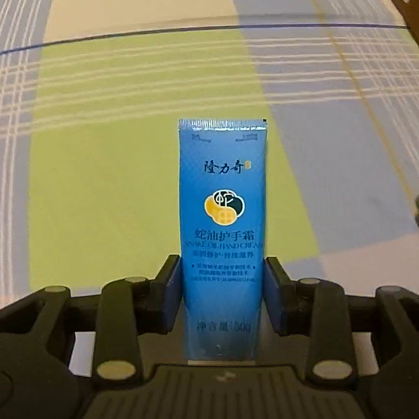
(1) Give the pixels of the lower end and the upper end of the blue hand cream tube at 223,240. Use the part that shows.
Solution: 222,360 and 223,119
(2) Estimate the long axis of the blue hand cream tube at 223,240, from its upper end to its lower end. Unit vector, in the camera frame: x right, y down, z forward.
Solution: x=0.00, y=0.98, z=0.20
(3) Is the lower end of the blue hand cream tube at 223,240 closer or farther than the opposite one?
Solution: Farther
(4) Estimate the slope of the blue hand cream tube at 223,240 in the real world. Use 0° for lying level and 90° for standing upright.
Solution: 32 deg
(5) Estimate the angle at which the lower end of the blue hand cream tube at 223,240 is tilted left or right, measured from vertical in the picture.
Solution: 0 deg
